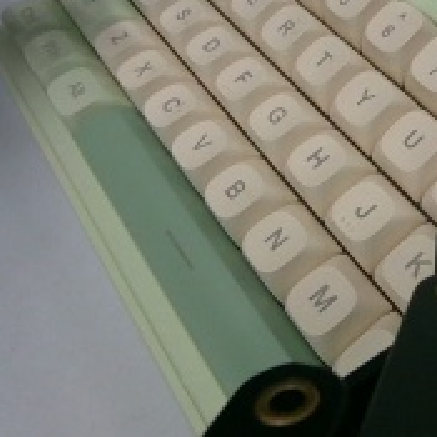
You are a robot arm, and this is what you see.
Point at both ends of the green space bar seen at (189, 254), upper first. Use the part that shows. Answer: (95, 107) and (278, 391)
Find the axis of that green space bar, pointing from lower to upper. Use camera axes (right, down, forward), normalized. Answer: [-0.43, -0.64, 0.64]
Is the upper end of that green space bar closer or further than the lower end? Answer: Further.
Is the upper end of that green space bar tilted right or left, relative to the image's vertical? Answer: Left.
